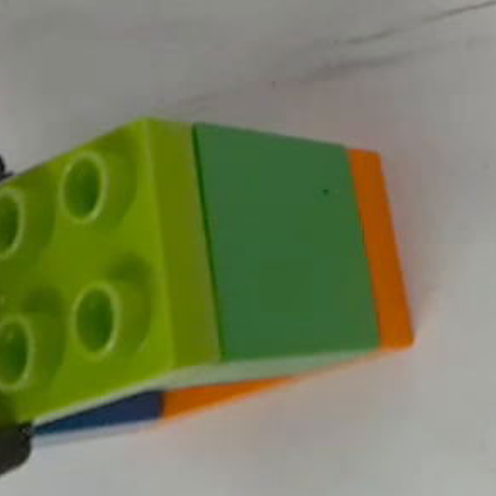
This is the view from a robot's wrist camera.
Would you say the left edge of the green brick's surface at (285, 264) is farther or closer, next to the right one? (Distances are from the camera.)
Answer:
closer
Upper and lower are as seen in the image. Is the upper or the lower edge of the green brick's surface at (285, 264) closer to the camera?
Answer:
the lower edge
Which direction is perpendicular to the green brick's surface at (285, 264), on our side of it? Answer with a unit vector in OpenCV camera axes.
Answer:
[0.83, -0.21, -0.52]
